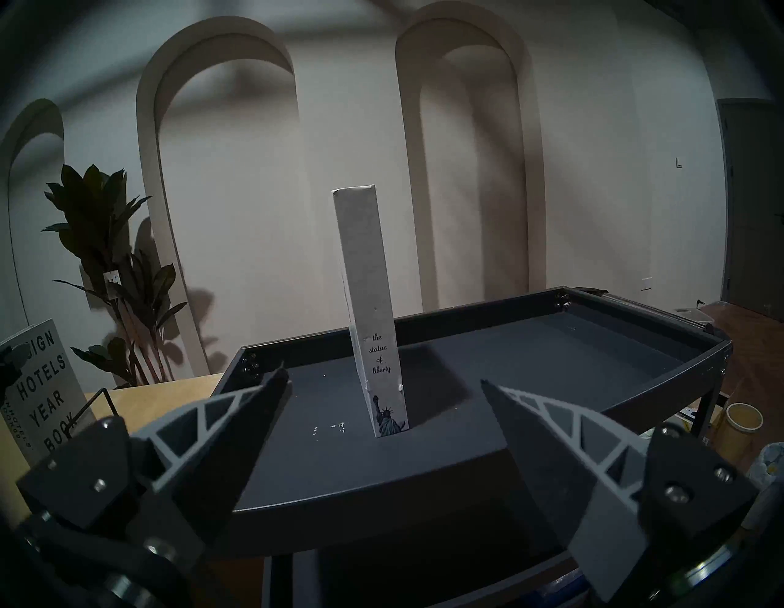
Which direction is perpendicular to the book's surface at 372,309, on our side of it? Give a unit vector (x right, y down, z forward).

x=0.22, y=0.25, z=-0.94

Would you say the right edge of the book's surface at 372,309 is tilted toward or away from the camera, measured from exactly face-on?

Away

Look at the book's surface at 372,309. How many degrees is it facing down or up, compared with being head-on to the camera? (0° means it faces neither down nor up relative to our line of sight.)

16° down

